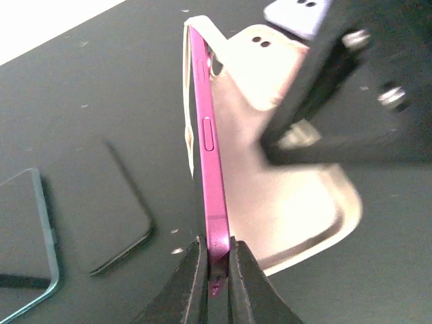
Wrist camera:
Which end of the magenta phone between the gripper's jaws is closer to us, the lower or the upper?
the lower end
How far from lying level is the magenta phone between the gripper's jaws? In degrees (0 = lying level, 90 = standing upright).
3 degrees
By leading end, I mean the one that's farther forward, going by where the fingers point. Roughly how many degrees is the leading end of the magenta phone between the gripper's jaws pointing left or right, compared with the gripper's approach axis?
left by 7 degrees
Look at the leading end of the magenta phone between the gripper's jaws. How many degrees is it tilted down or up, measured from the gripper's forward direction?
up by 34 degrees
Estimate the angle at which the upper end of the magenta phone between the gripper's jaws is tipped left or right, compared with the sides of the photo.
left by 6 degrees
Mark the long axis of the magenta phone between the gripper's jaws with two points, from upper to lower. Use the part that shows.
(196, 26) and (223, 294)
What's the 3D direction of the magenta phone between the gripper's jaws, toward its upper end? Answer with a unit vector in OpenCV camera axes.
(-0.10, -0.86, 0.51)
